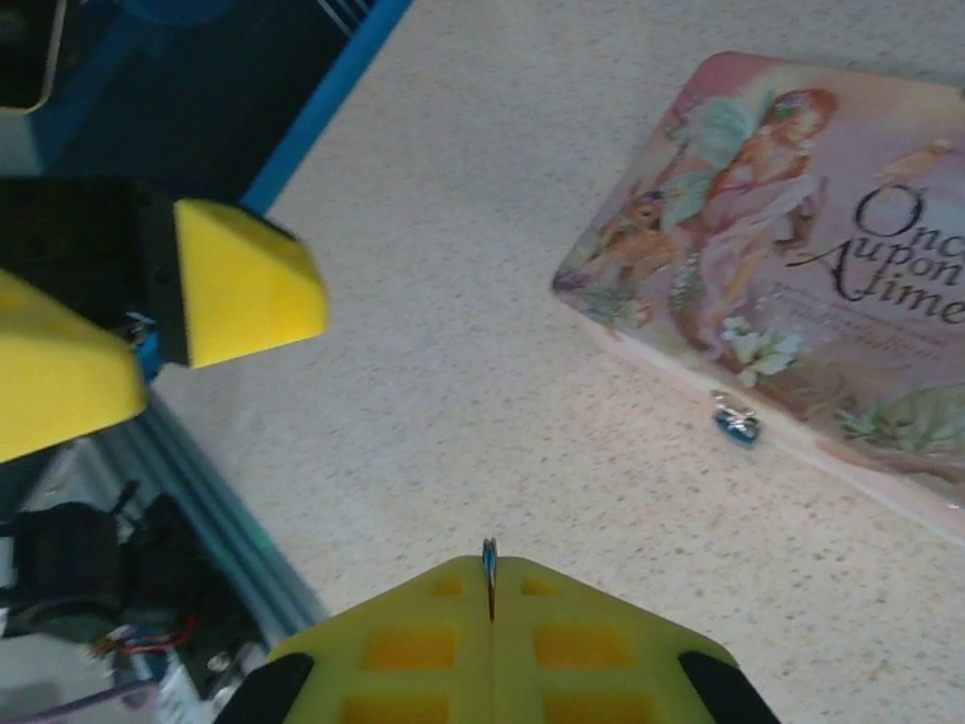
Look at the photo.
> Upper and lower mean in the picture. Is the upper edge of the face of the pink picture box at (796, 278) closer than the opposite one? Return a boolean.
False
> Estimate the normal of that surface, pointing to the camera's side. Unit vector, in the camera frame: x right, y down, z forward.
(-0.47, -0.34, -0.81)
